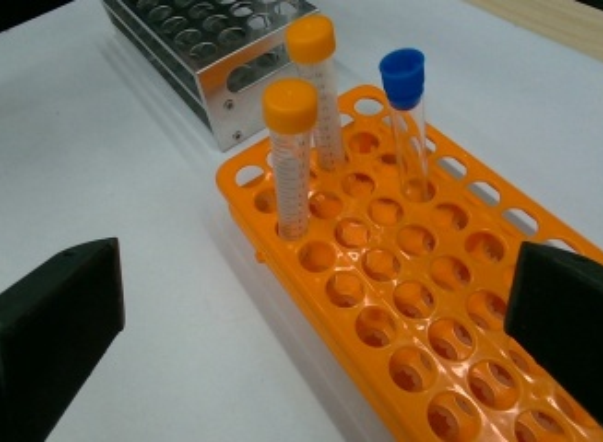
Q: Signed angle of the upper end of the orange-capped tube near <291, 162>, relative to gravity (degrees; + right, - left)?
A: 6
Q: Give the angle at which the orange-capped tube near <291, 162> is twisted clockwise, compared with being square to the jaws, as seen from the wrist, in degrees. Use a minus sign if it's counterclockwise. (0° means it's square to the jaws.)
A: -4
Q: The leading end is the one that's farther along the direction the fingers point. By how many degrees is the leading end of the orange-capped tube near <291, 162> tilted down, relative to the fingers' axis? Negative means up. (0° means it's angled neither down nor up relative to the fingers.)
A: 53
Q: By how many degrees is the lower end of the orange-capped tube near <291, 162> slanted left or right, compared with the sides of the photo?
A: right by 1 deg
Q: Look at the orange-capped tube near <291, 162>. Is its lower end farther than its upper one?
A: yes
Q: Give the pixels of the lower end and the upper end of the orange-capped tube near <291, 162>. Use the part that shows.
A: <292, 240> and <290, 79>
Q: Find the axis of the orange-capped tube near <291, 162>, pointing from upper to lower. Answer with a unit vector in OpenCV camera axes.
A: [-0.01, 0.58, 0.81]
